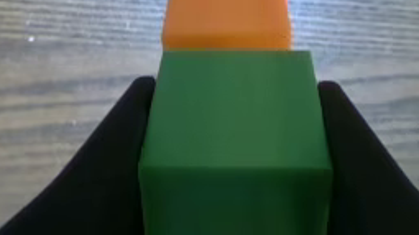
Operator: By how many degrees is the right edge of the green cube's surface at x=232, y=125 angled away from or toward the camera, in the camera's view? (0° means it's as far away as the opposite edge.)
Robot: toward by 2°
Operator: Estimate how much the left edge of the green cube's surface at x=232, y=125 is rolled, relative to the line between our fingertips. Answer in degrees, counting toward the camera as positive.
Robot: 1
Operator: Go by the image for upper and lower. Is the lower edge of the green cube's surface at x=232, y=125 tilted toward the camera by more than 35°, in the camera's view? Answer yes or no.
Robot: yes
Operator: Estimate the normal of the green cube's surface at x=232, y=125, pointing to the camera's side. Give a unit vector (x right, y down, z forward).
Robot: [-0.05, -0.70, -0.71]
